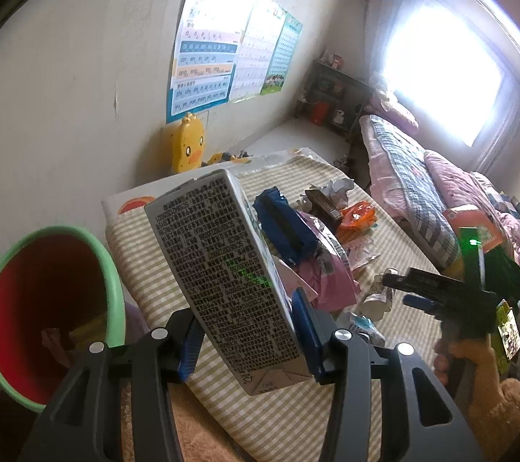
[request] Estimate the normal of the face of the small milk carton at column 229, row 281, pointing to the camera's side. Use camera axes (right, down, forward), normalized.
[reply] [0.01, 0.15, -0.99]
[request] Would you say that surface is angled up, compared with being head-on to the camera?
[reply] no
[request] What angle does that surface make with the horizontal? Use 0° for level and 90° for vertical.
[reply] 51°
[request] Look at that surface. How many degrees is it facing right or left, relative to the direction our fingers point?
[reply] 2° left
